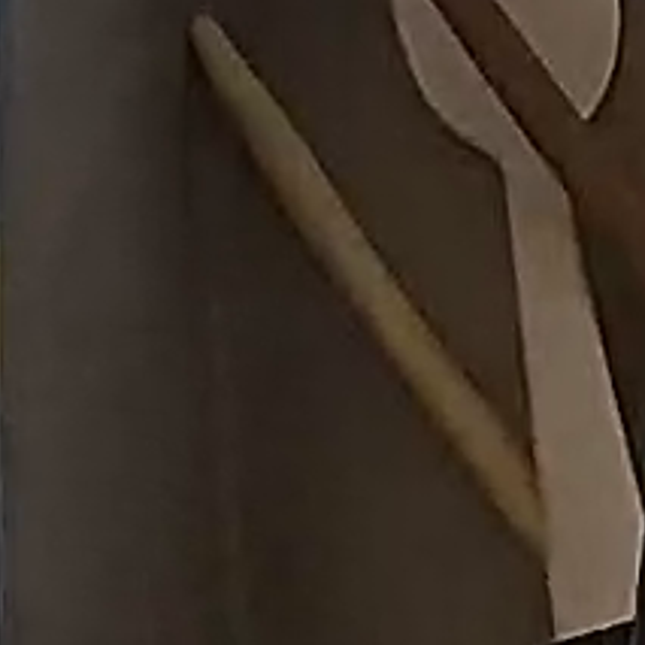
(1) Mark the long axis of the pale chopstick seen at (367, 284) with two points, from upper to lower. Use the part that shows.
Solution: (191, 19) and (551, 543)
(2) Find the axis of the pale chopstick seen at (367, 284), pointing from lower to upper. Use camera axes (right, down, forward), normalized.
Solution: [-0.49, -0.74, 0.45]
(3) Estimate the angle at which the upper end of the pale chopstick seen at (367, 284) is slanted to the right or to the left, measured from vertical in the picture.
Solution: left by 34 deg
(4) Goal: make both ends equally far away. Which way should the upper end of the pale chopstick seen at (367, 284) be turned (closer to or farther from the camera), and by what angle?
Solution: turn it closer to the camera by 28 deg
